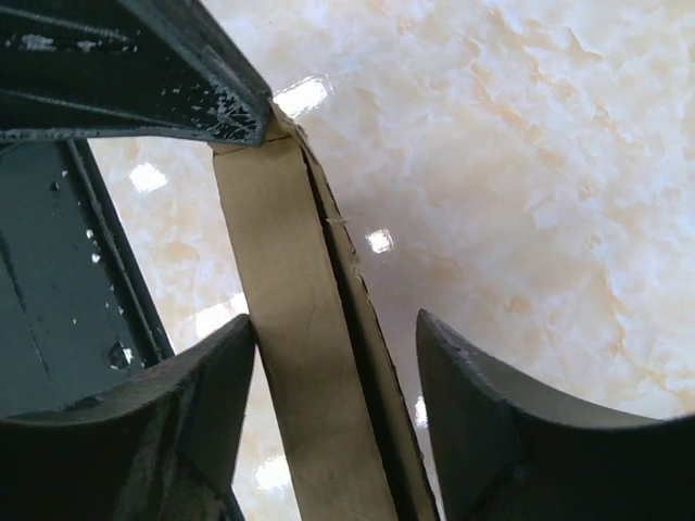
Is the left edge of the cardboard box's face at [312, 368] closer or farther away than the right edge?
farther away
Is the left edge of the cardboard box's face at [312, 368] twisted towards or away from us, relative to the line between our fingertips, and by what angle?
12° away from us
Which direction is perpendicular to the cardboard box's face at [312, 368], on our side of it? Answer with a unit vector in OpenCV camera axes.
[-0.19, 0.01, -0.98]
